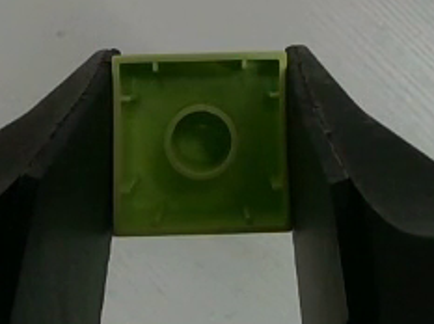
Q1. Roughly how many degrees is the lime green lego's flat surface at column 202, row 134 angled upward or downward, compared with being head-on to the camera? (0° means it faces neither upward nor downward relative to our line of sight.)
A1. Upward by 2°.

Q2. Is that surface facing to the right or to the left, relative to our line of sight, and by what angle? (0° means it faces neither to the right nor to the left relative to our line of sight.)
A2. 0°.

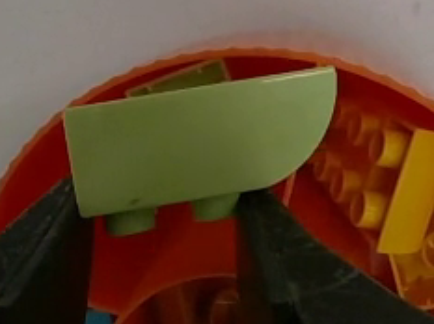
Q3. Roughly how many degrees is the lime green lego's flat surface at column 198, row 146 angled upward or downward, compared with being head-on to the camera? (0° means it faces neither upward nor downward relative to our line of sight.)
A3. Downward by 19°.

